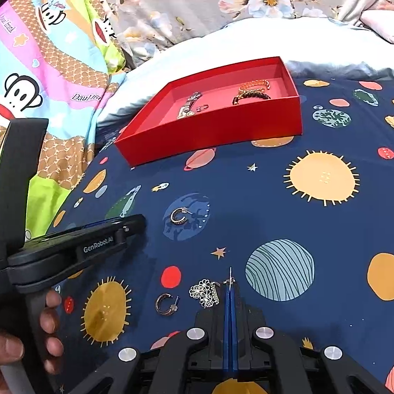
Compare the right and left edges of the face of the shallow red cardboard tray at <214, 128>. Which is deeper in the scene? the left edge
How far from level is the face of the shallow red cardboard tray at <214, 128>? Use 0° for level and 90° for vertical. 89 degrees
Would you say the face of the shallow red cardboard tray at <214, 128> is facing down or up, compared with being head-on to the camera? down
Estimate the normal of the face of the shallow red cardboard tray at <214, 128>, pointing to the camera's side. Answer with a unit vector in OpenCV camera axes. [-0.18, 0.76, -0.62]
